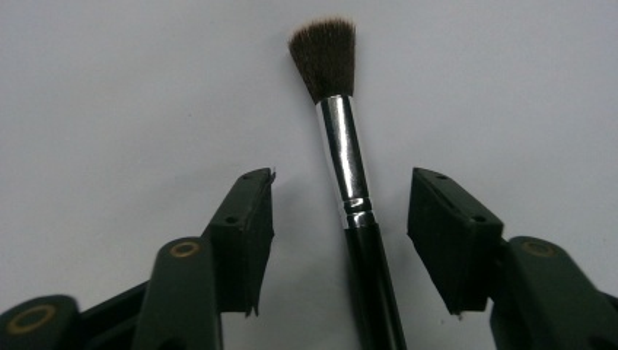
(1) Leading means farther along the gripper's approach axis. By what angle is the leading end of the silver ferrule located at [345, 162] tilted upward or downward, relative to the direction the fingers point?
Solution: 62 degrees up
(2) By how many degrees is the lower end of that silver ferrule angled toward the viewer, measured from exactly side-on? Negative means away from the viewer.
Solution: 12
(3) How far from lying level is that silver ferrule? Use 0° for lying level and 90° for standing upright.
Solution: 1 degree
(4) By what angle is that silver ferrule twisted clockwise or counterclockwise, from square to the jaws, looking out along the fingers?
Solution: 11 degrees CCW
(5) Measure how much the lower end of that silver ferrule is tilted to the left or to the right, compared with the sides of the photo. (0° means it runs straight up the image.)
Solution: 11 degrees right
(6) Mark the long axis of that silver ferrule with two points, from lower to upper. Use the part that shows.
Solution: [358, 227] and [332, 96]
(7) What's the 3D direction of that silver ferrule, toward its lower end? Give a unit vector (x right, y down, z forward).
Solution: x=0.17, y=0.97, z=-0.18
